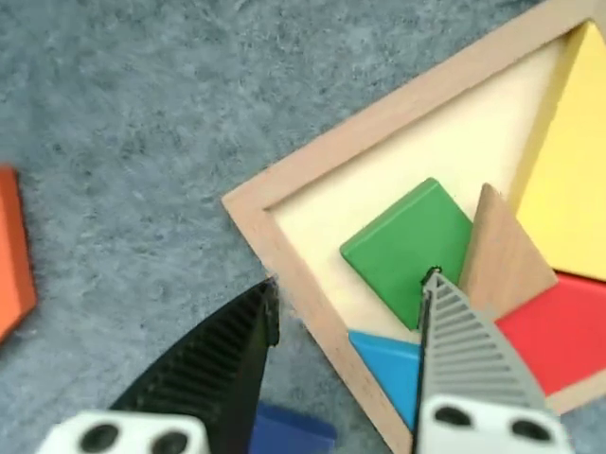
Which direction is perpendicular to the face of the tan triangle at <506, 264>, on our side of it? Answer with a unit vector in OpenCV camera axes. (-0.02, 0.20, -0.98)
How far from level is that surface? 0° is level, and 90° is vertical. 2 deg
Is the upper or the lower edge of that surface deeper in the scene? Lower
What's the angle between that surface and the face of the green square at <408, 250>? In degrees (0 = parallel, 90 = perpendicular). 2 deg
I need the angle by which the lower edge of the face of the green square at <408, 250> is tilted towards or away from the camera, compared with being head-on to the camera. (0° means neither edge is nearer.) Away by 16 deg
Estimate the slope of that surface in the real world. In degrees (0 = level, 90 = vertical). 1 deg
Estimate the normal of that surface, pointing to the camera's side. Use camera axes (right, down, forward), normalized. (-0.05, 0.22, -0.97)
